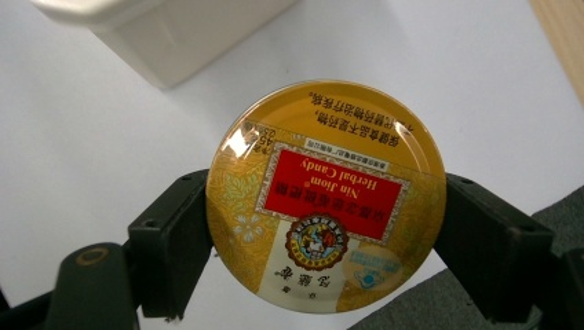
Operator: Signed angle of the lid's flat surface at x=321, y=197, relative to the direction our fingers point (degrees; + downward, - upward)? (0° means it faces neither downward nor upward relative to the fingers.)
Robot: -8
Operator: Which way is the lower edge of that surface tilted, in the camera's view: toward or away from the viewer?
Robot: Away
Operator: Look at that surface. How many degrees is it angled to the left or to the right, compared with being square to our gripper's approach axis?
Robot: 1° right
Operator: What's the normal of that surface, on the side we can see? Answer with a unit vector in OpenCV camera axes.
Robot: (0.02, 0.16, -0.99)
